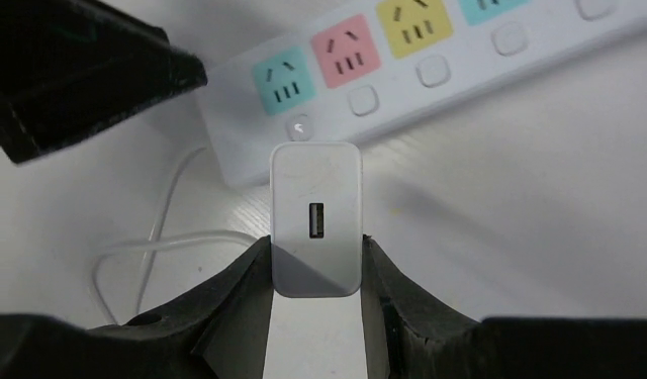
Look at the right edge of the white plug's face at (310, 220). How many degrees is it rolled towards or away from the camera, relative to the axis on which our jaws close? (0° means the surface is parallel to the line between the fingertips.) away by 2°
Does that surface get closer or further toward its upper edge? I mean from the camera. closer
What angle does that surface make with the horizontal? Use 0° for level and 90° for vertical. 18°
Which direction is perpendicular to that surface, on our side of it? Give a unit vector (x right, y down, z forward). x=0.01, y=0.10, z=-1.00
